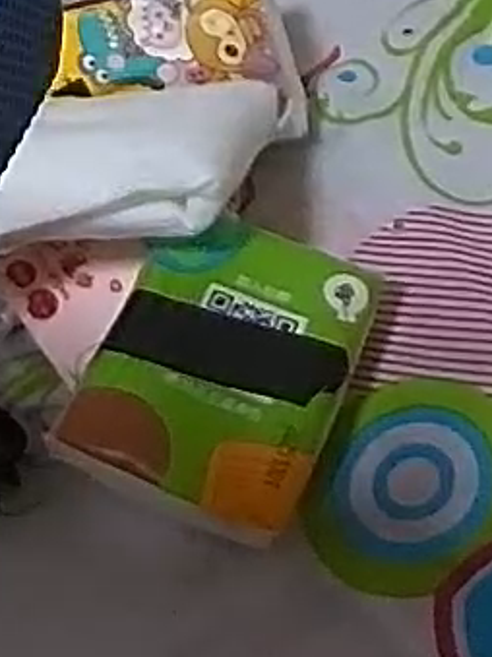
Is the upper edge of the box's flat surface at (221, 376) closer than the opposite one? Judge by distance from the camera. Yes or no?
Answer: No.
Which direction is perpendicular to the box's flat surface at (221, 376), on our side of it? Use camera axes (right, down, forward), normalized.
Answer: x=-0.05, y=-0.39, z=-0.92
